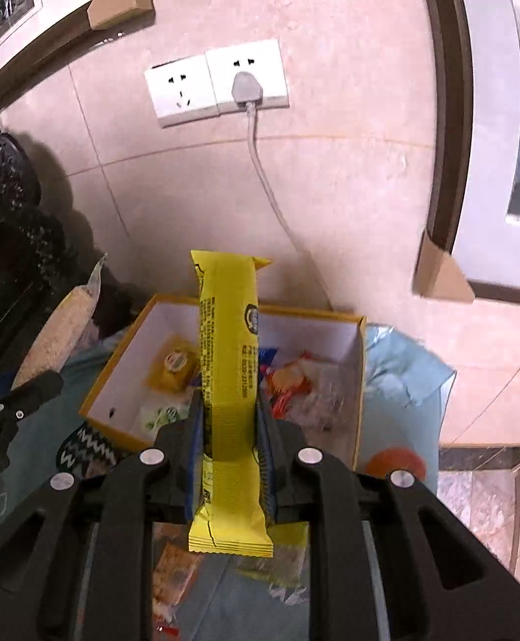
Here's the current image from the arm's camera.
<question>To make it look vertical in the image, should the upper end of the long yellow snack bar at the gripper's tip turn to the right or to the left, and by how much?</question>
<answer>Turn it 1° to the right.</answer>
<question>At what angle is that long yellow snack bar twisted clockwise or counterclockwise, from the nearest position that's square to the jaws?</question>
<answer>1° counterclockwise.</answer>
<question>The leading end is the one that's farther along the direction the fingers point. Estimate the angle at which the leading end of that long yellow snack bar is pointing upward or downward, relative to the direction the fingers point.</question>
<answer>64° upward.</answer>
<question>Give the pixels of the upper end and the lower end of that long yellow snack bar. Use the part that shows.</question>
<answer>(227, 249) and (232, 558)</answer>
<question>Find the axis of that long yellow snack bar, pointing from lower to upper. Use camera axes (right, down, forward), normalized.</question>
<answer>(-0.03, -0.98, 0.21)</answer>
